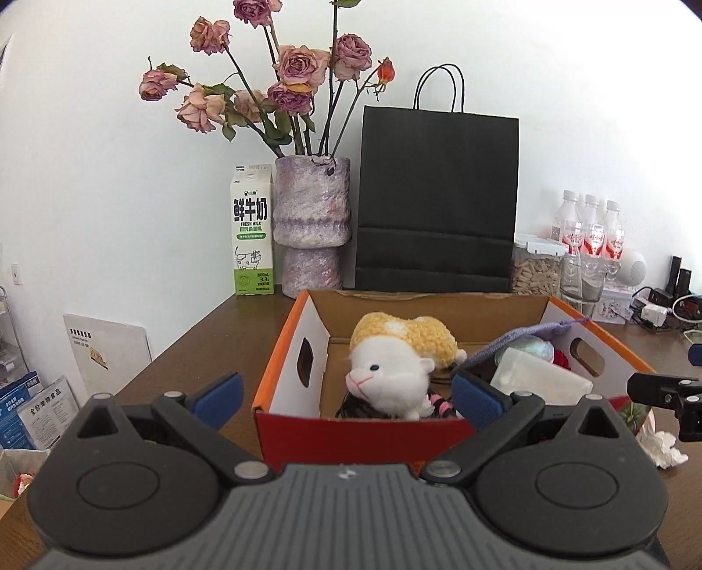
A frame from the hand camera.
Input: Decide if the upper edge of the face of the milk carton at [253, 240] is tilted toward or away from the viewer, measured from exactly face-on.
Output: Toward the viewer.
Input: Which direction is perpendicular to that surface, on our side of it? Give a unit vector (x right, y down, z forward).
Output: x=0.13, y=0.28, z=-0.95
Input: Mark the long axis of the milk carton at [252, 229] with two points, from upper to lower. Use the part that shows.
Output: [252, 164] and [253, 294]
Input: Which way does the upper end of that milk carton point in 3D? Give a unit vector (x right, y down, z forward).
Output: x=0.04, y=-0.96, z=-0.27
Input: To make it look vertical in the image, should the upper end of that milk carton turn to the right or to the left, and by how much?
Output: 0 degrees.
